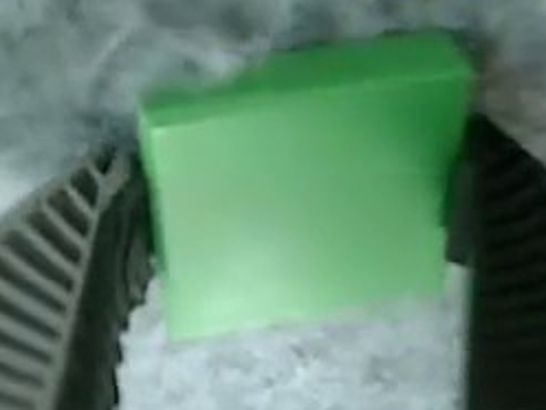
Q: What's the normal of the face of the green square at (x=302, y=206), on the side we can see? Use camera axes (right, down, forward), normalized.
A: (0.14, 0.65, -0.74)
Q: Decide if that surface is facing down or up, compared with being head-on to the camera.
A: Down
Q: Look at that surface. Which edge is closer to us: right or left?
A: Left
